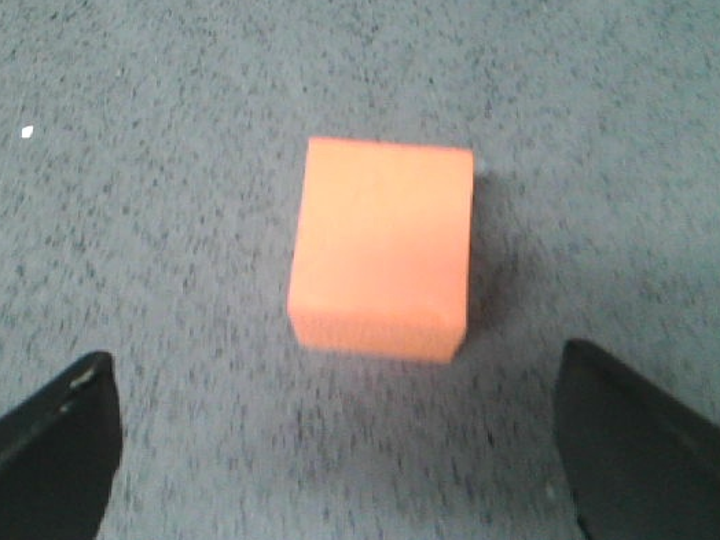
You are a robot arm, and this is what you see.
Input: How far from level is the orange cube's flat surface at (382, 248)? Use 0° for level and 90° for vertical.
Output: 0 deg
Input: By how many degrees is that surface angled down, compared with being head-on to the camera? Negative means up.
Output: -19
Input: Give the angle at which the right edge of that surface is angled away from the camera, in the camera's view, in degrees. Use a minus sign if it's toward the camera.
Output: 2
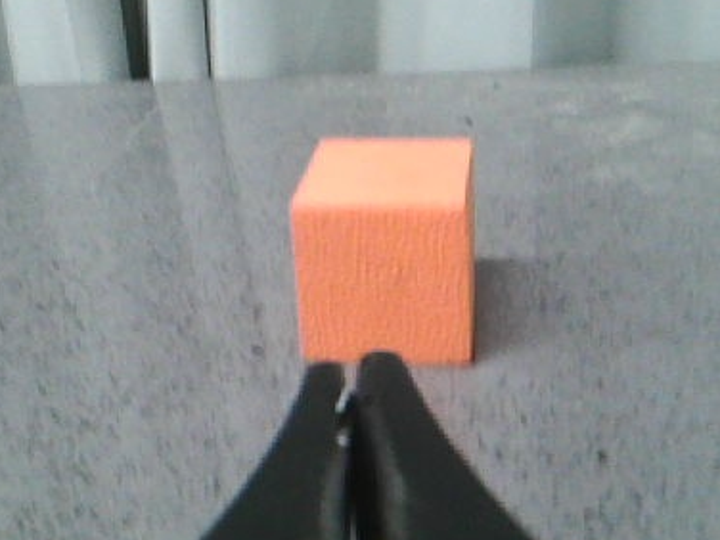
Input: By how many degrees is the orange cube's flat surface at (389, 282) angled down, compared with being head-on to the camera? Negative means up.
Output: 28
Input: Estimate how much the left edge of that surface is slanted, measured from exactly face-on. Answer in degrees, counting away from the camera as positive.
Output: 7
